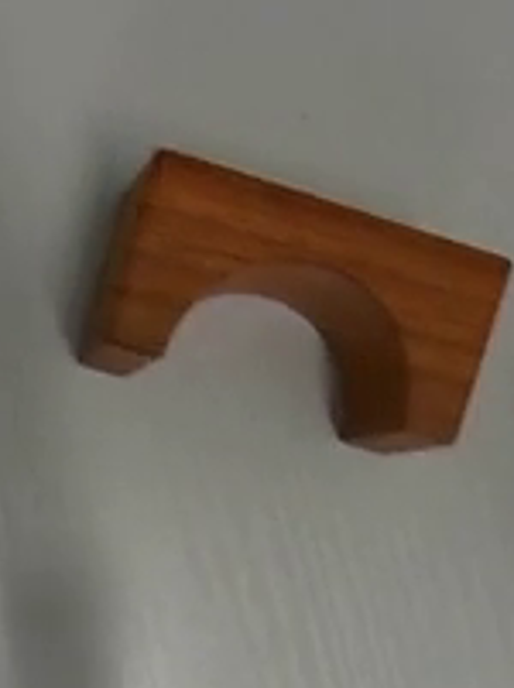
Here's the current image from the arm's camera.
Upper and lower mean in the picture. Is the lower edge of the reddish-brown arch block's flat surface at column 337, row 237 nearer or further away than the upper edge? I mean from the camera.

Nearer.

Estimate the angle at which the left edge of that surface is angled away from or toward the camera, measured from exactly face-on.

18 deg toward.

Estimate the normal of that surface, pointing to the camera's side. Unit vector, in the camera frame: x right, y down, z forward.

(0.26, -0.10, -0.96)

